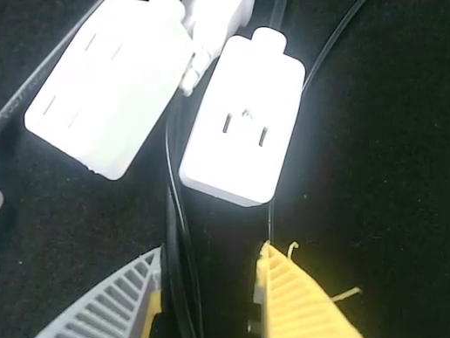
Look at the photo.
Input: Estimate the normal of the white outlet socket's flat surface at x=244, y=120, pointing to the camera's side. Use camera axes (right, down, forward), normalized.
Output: [0.19, -0.19, -0.96]
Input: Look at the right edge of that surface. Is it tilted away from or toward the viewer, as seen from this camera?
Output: away
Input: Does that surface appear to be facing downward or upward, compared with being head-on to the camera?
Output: up
